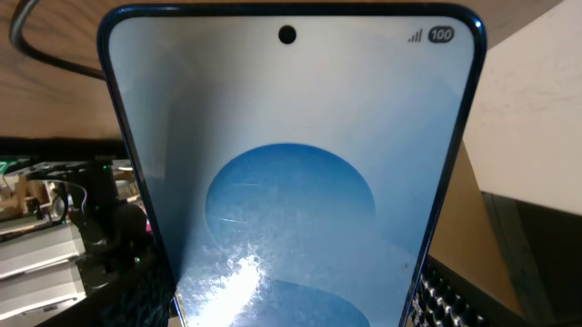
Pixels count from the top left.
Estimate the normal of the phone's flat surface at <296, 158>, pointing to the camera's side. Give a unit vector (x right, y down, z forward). [-0.06, 0.43, -0.90]
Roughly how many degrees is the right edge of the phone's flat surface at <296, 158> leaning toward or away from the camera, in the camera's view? toward by 3 deg
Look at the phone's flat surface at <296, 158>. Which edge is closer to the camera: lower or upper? upper
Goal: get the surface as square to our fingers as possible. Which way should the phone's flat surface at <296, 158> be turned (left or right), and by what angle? turn it right by 3 deg
